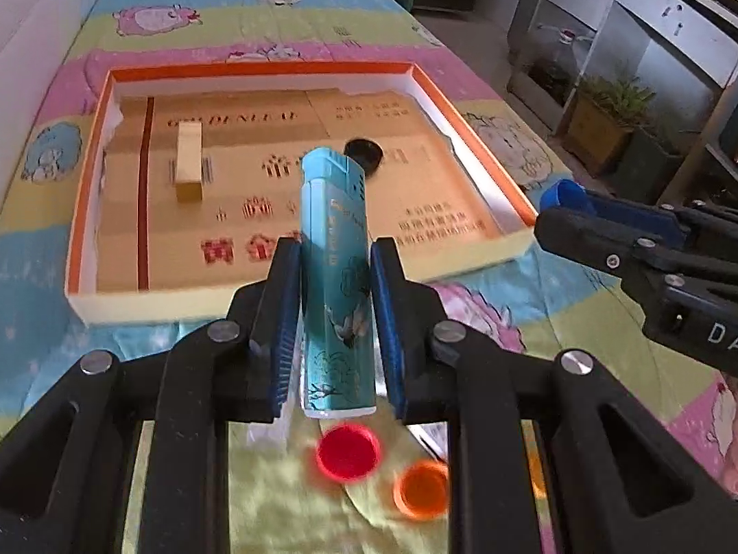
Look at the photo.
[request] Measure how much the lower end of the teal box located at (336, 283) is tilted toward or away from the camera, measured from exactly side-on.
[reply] toward by 15°
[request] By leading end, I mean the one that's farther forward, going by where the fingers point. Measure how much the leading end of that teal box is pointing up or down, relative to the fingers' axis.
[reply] up by 42°
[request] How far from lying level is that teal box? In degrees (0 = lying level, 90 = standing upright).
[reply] 19°
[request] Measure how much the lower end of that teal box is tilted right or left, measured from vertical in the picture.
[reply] right by 2°
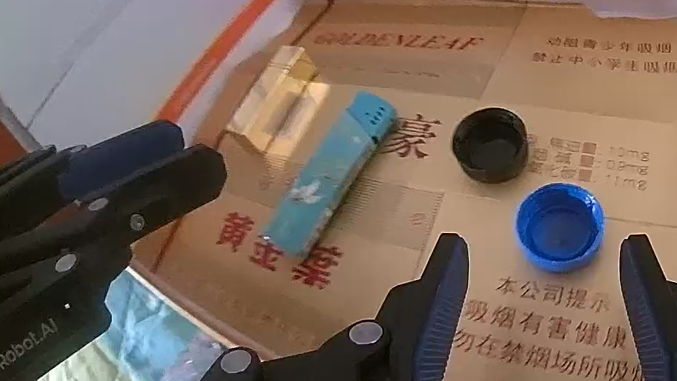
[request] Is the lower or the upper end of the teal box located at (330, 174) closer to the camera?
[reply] lower
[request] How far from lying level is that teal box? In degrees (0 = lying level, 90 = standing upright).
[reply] 4°
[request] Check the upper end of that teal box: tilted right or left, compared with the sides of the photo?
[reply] right
